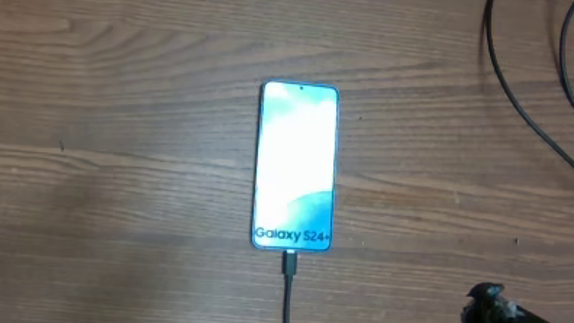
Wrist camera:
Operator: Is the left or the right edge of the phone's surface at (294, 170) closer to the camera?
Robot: left
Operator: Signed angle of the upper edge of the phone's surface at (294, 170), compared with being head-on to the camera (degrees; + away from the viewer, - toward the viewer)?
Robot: 4
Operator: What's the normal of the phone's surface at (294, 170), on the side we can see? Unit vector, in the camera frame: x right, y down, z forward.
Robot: [0.24, -0.09, -0.97]
